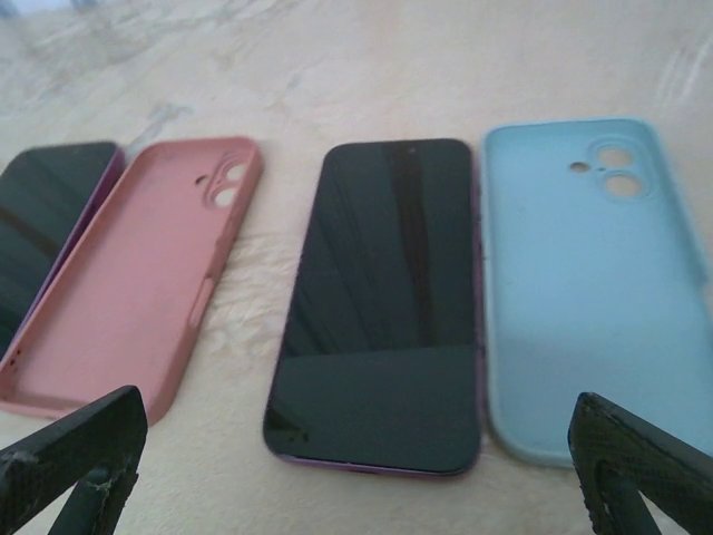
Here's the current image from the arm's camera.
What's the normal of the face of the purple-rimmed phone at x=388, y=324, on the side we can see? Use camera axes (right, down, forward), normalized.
(-0.17, -0.55, -0.82)
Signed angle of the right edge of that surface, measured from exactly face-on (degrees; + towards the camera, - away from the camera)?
7
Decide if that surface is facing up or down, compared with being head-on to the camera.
up
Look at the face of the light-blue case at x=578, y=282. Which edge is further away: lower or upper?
the upper edge
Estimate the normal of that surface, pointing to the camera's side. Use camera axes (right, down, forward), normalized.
(-0.15, -0.57, -0.81)
